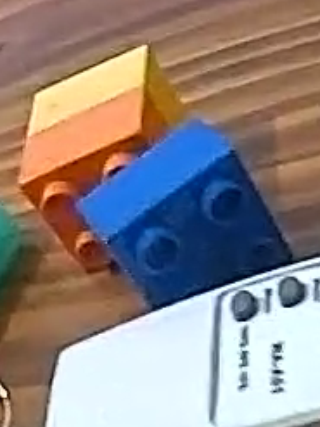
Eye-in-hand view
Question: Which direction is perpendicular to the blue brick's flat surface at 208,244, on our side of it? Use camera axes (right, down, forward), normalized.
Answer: x=0.30, y=0.34, z=-0.89

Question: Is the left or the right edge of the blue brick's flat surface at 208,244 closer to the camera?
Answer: Left

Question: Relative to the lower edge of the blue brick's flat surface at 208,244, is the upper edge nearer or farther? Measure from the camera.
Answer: Nearer

